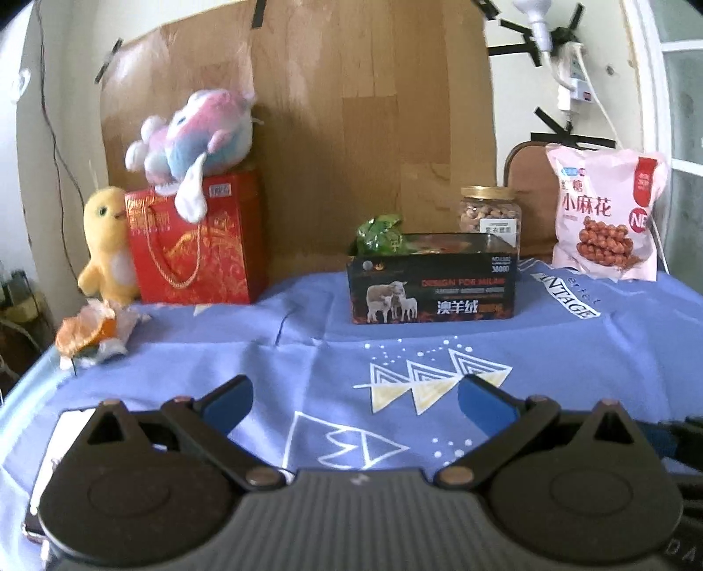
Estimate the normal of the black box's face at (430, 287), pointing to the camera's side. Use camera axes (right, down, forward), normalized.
(-0.10, 0.32, -0.94)
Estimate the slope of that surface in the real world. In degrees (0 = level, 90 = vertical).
85 deg
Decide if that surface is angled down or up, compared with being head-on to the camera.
Down
